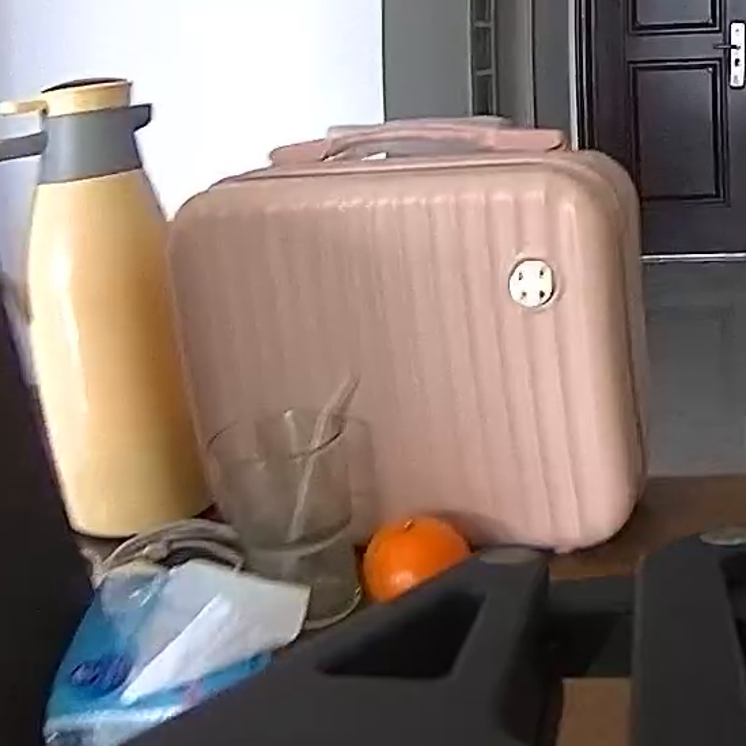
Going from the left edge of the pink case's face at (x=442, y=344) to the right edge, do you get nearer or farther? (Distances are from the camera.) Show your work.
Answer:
Normal (right, down, forward): x=-0.34, y=0.32, z=-0.89
Result: Nearer
